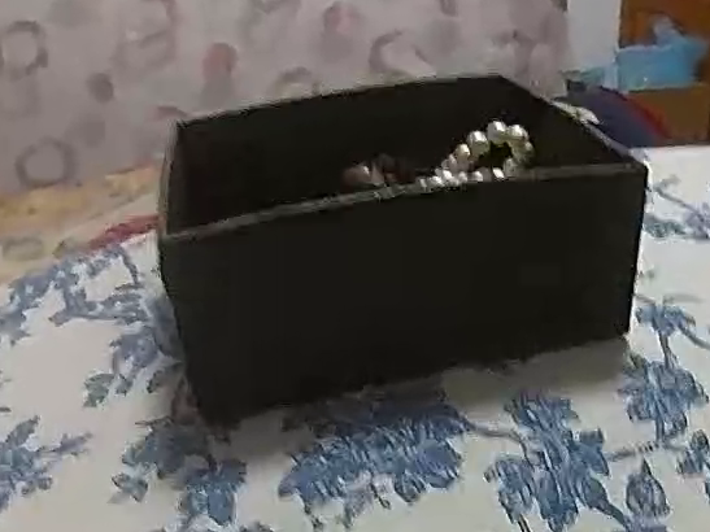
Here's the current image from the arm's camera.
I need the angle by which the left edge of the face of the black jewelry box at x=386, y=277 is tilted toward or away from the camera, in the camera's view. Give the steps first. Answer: Normal (right, down, forward): [0.18, 0.43, -0.89]
Result: 14 degrees toward
